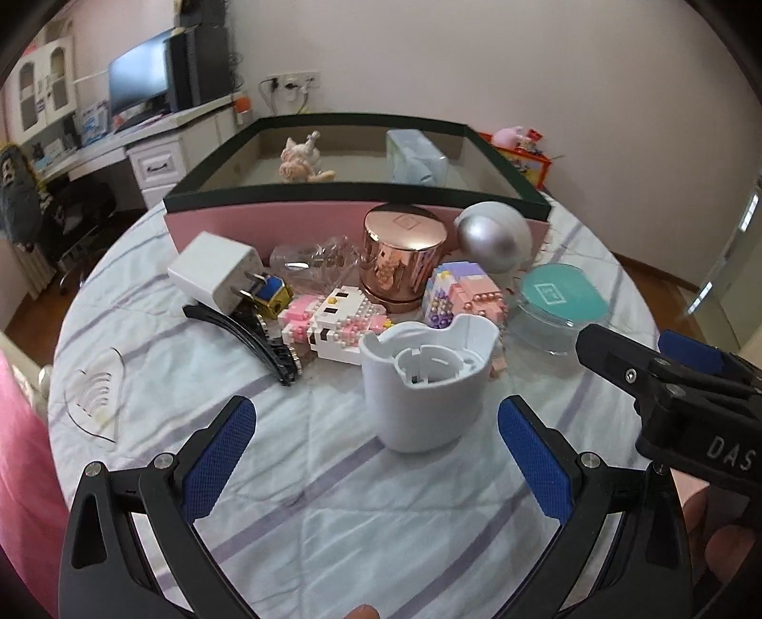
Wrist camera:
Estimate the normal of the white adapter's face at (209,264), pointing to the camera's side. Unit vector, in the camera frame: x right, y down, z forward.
[0.02, -0.55, -0.84]
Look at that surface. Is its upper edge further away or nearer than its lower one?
further away
